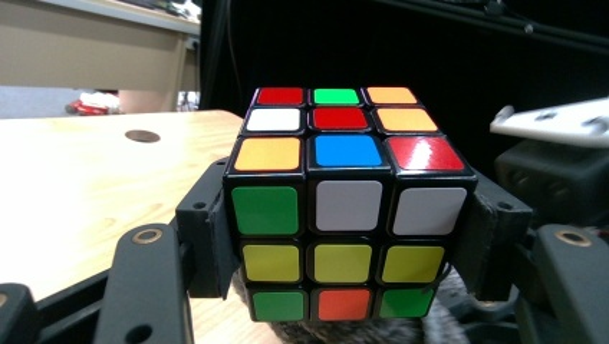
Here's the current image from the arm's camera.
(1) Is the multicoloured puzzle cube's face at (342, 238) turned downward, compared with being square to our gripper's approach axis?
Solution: Yes.
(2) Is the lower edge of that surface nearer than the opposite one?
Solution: No.
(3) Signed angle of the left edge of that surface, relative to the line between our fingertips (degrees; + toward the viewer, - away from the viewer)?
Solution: 0
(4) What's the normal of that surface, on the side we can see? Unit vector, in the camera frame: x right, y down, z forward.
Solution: [0.00, 0.48, -0.87]
